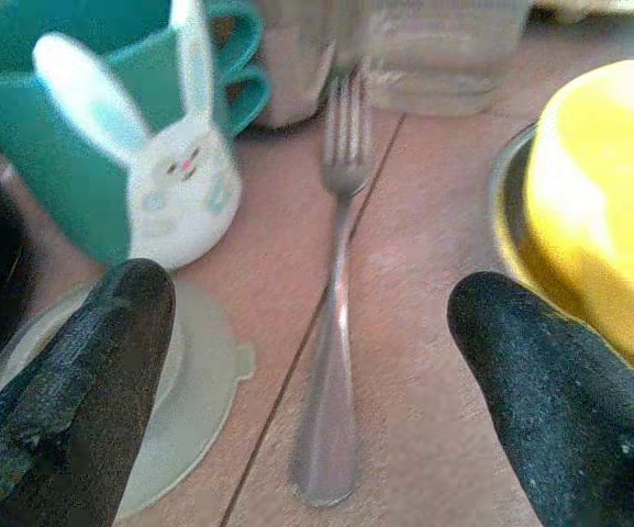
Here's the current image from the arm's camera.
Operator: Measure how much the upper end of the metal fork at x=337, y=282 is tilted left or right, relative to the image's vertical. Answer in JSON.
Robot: {"direction": "right", "degrees": 4}
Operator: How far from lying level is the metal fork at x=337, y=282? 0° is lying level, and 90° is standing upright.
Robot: 1 degree.
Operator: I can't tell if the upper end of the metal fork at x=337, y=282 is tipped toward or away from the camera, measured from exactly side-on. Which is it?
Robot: Away.
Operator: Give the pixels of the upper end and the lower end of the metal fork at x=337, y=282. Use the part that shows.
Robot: x=351, y=66 and x=322, y=506
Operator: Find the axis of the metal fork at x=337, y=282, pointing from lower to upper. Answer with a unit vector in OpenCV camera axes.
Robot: (0.08, -0.78, 0.62)
